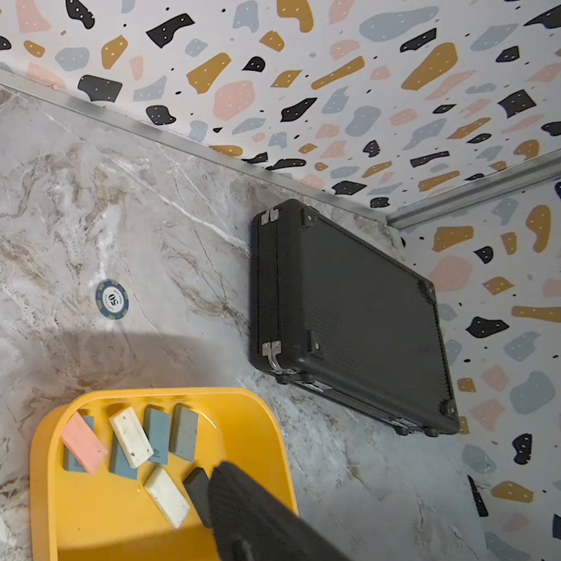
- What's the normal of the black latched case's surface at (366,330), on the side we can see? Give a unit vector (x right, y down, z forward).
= x=0.81, y=-0.25, z=-0.53
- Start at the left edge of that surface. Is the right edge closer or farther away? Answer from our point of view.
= farther away
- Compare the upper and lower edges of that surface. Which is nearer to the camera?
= lower
